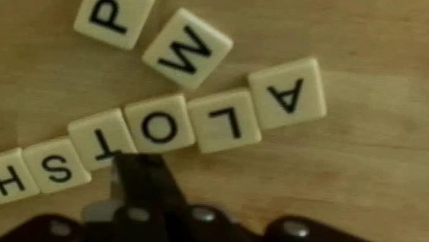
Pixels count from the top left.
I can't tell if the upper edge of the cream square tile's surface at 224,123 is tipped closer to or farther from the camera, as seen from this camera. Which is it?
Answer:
closer
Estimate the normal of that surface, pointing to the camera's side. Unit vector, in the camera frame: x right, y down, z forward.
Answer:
(0.01, 0.49, -0.87)
